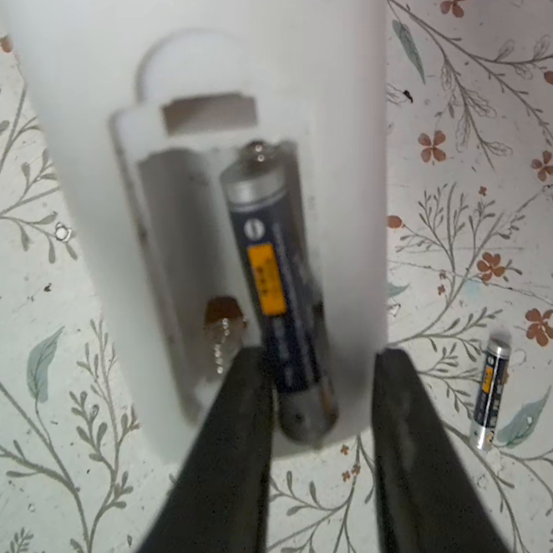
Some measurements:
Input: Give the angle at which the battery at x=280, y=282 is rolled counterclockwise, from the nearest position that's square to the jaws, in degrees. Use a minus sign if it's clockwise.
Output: 9
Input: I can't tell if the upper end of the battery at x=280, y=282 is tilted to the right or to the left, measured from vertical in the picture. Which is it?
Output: to the left
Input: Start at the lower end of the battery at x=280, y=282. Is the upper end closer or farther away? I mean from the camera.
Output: closer
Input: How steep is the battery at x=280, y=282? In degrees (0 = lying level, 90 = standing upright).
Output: 20°
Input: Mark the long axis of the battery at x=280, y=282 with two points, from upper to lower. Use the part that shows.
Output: x=250, y=142 and x=315, y=444
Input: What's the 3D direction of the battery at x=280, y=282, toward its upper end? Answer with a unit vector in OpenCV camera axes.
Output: (-0.19, -0.76, -0.63)
